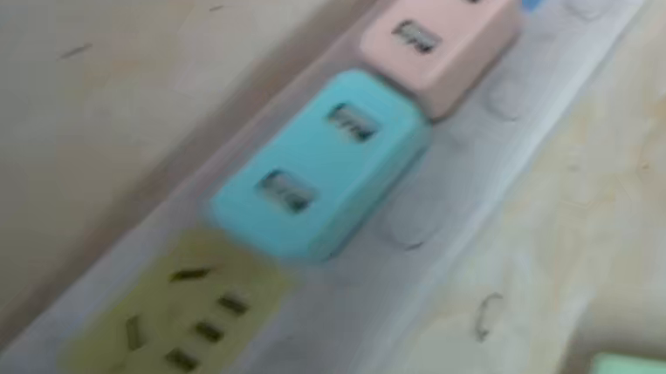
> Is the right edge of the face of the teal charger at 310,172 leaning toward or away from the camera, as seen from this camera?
Toward the camera
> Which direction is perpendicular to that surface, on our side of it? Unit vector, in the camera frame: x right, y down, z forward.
x=-0.14, y=-0.11, z=-0.98
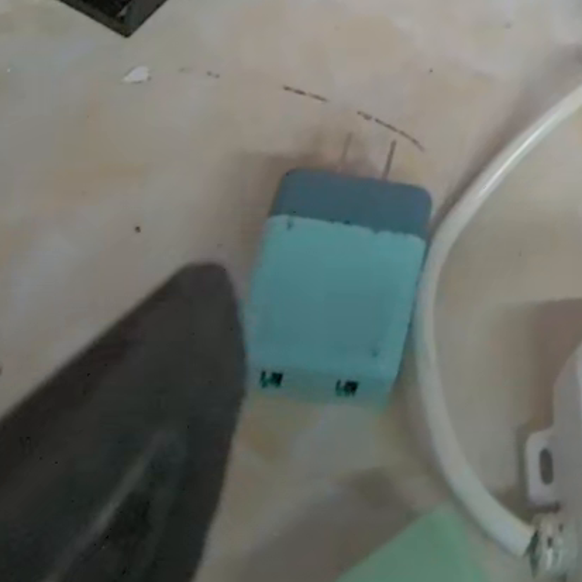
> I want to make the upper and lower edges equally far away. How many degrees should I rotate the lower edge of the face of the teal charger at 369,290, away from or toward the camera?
Turn it 18 deg away from the camera
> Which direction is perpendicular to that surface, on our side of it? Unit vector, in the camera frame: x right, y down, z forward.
x=0.01, y=-0.32, z=-0.95
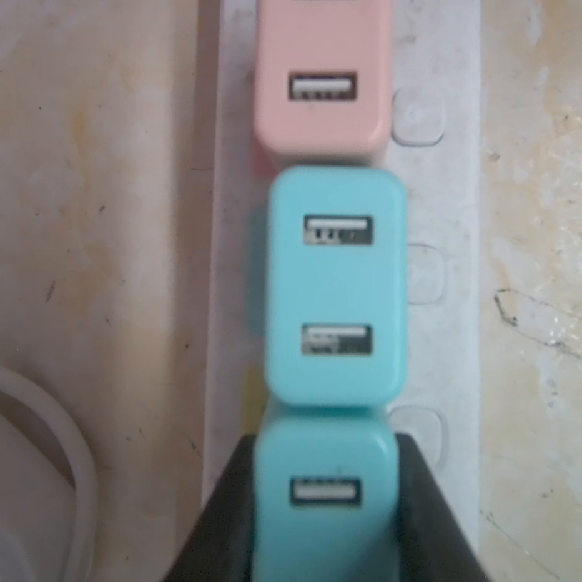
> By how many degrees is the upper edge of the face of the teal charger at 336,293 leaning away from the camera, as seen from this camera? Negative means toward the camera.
-5
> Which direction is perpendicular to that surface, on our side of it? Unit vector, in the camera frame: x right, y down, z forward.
x=-0.06, y=0.08, z=-0.99
